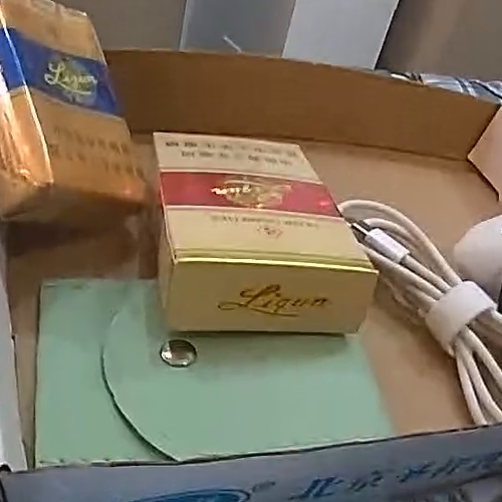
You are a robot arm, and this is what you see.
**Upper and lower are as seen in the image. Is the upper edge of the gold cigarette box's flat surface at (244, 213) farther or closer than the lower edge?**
Farther

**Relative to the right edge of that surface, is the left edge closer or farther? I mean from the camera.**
Closer

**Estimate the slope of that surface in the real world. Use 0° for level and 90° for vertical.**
7°

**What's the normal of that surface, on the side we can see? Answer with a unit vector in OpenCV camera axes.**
x=0.18, y=-0.83, z=-0.53

